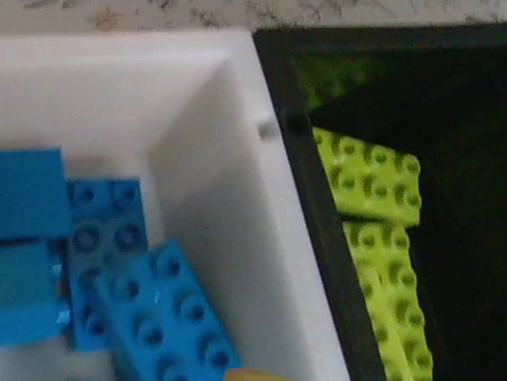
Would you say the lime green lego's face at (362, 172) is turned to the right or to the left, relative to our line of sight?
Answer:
To the right
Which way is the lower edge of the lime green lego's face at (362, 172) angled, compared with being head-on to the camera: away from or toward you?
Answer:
Toward me
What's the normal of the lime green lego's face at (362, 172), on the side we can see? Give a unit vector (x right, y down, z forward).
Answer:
x=0.49, y=-0.28, z=-0.82
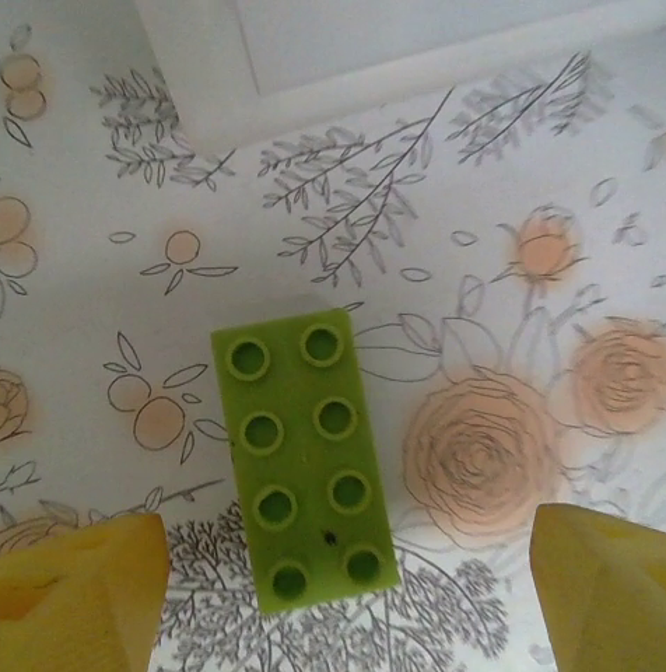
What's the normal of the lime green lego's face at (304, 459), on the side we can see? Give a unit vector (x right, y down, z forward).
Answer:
x=0.08, y=-0.08, z=-0.99
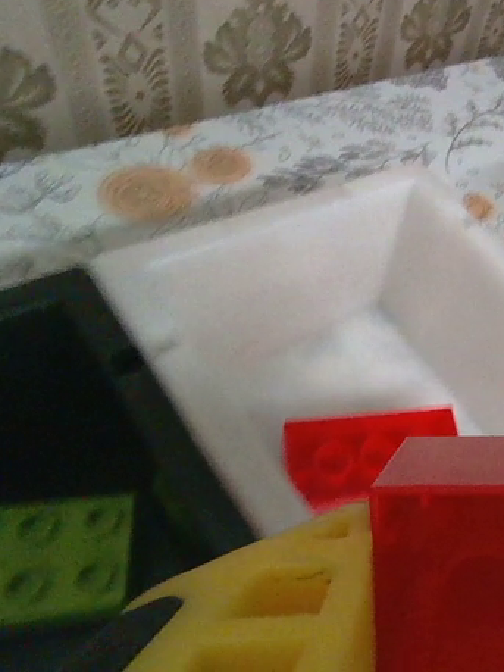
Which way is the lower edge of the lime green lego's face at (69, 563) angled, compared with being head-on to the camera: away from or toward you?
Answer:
Toward me
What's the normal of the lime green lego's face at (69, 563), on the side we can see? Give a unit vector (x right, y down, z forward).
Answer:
x=0.04, y=-0.49, z=-0.87
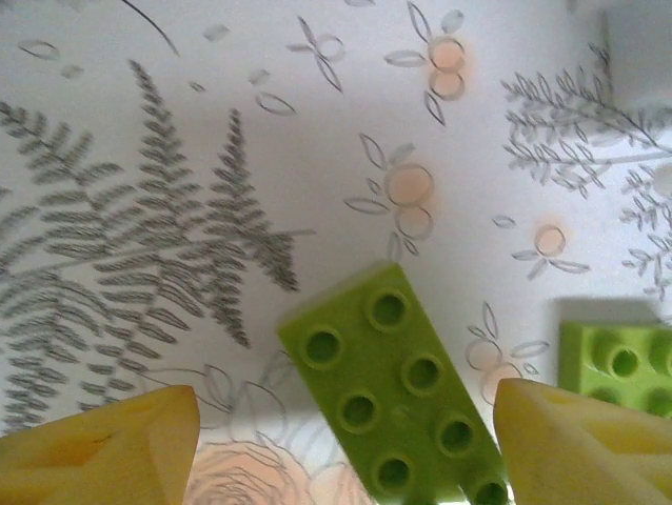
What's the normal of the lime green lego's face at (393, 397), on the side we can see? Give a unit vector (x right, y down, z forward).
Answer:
x=0.08, y=0.06, z=-1.00
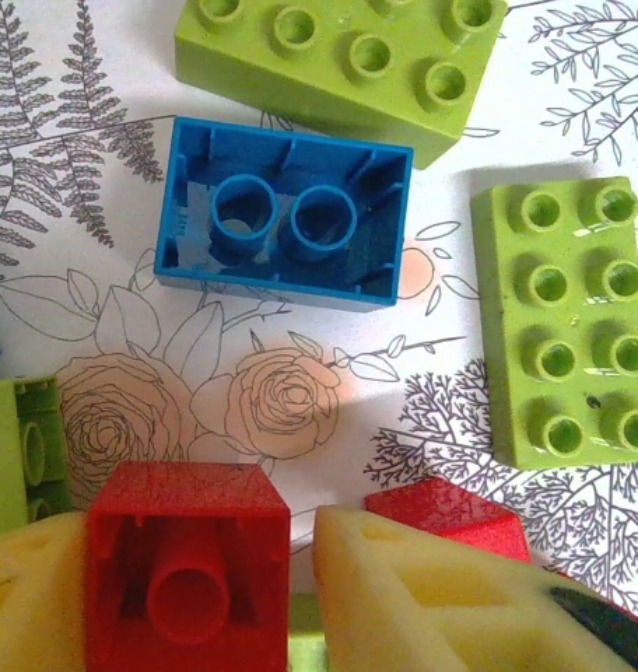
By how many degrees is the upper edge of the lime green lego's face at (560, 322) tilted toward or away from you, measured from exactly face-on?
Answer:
4° away from me
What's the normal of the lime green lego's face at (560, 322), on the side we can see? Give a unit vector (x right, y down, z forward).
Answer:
x=0.19, y=-0.05, z=-0.98
